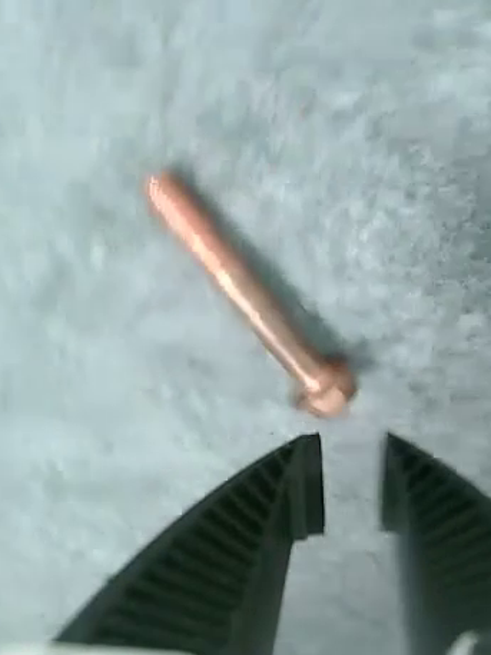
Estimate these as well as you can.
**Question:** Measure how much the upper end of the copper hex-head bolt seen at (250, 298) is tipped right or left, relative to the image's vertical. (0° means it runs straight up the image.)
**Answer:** Left by 39°.

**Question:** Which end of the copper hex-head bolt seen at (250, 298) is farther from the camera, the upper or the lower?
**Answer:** The lower end.

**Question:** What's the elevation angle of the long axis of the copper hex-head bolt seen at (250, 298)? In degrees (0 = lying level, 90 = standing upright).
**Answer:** 3°.

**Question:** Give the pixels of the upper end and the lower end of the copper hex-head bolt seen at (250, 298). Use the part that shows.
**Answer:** (151, 176) and (342, 411)

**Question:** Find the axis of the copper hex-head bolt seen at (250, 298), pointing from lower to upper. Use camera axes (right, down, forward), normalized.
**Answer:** (-0.62, -0.76, -0.19)

